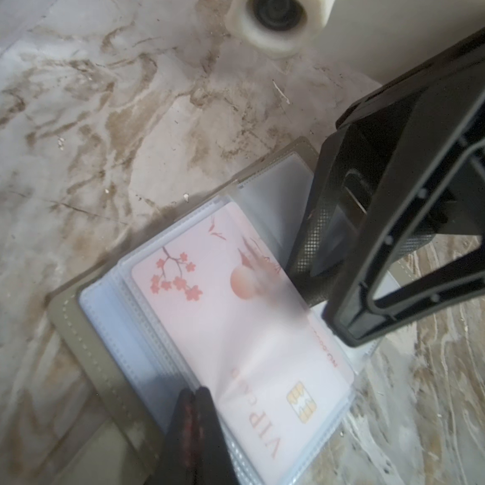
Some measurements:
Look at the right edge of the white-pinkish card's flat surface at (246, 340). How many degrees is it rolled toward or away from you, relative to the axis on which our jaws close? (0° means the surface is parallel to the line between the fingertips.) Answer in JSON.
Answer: {"direction": "away", "degrees": 18}
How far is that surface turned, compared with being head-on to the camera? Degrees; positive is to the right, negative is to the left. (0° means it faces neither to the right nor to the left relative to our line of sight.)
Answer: 27
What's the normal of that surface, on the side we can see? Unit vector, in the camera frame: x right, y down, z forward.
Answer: x=0.45, y=-0.31, z=-0.84
